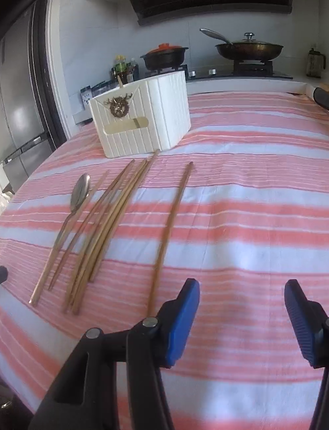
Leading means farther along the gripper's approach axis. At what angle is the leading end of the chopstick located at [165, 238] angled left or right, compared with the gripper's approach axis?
0°

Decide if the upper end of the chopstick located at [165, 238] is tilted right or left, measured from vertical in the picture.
right

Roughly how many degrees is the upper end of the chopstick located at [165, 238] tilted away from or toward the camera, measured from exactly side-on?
43° away

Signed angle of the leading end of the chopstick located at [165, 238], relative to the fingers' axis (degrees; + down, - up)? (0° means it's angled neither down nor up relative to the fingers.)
-33

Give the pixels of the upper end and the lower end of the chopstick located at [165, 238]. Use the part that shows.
[191, 161] and [147, 316]

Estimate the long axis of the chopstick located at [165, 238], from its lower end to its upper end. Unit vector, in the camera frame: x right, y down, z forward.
x=0.25, y=-0.70, z=0.67

